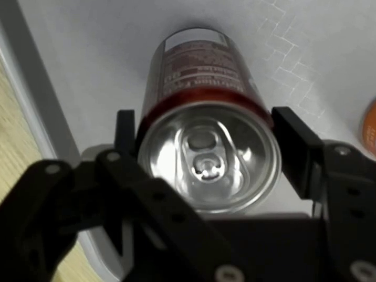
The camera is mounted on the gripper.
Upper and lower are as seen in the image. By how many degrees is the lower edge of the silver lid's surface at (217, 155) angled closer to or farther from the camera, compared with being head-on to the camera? 21 degrees farther.
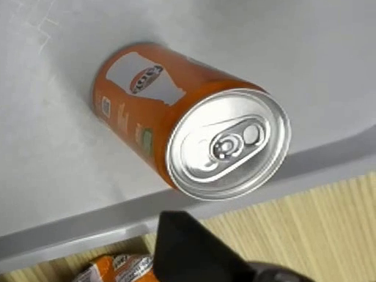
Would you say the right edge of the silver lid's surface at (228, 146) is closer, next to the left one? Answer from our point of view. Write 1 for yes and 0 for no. 0
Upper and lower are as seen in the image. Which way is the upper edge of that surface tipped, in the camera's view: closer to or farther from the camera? Closer.
